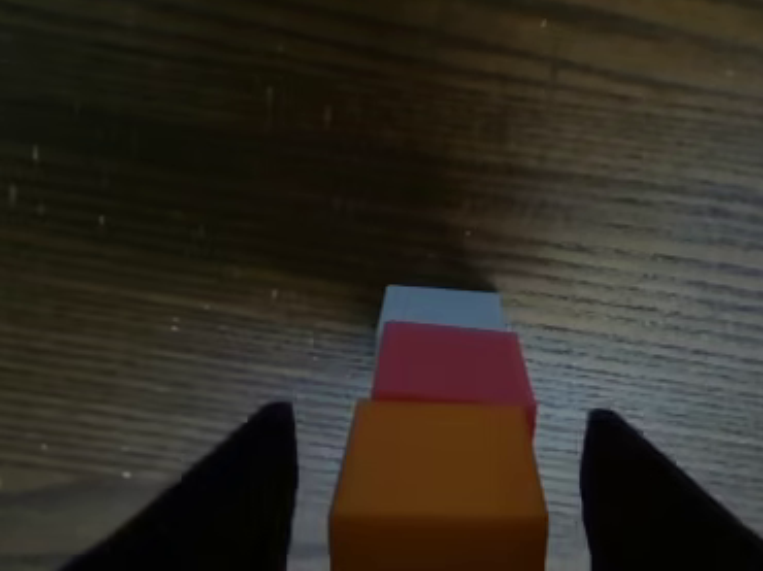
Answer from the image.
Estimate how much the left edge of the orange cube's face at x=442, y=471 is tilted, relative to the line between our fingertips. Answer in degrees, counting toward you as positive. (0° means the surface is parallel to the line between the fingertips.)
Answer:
3
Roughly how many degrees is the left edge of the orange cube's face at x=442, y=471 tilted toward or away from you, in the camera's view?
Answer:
Toward me by 5°.
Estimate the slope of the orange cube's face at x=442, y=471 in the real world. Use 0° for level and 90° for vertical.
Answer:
84°.
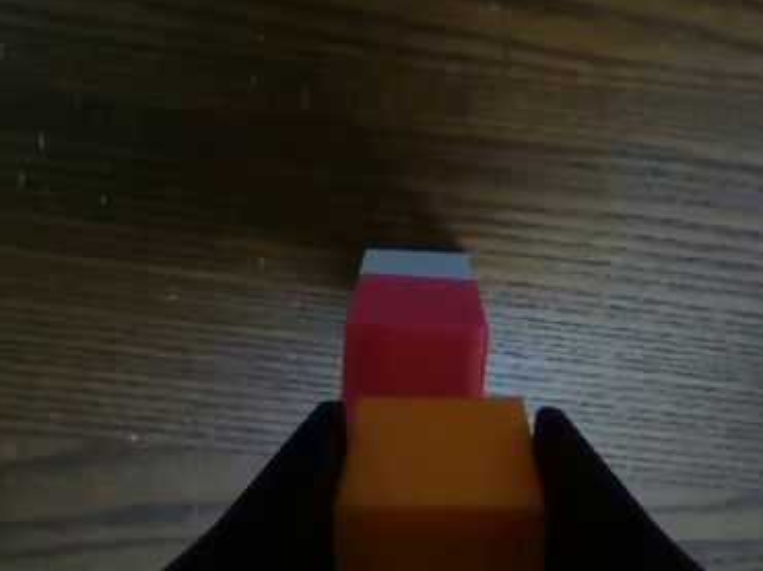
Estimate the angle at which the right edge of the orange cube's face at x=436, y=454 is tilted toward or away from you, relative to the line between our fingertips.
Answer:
Away from me by 2°.
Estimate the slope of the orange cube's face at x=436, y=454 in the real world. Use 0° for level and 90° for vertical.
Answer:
75°.
